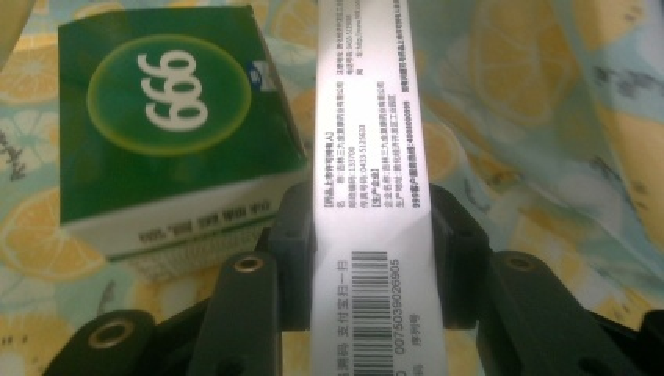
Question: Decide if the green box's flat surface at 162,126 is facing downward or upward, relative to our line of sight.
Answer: Upward

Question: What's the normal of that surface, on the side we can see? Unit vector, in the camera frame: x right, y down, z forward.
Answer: x=0.14, y=-0.41, z=-0.90

